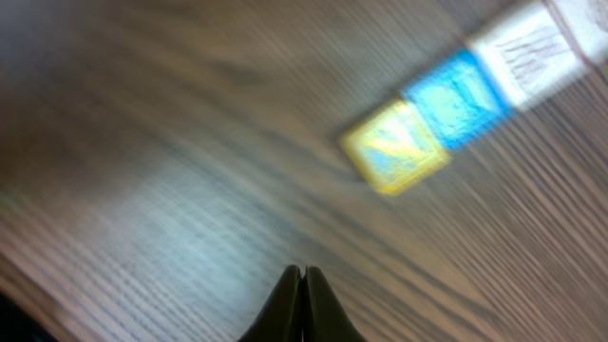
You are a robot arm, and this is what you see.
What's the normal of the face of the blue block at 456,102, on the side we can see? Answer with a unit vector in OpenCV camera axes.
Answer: [-0.07, 0.17, -0.98]
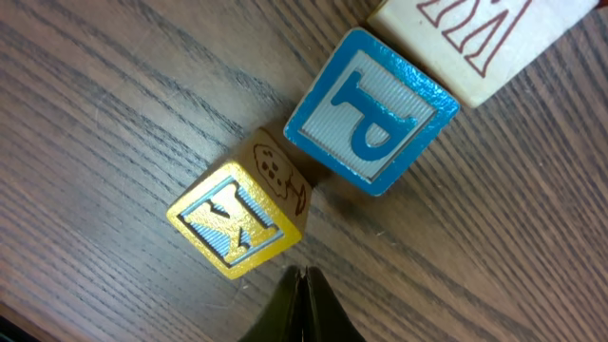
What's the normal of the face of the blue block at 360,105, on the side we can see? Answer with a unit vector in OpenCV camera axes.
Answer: [-0.11, 0.41, -0.91]
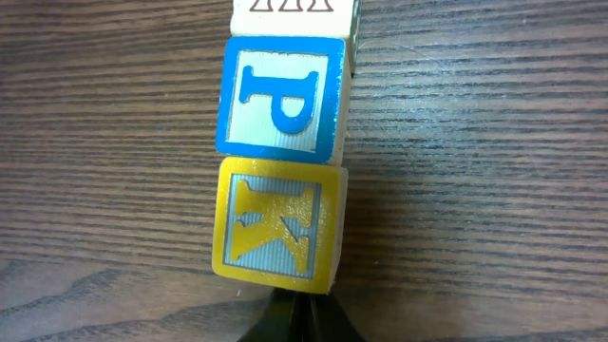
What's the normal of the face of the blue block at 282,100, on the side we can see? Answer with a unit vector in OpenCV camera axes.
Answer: [-0.20, 0.03, -0.98]
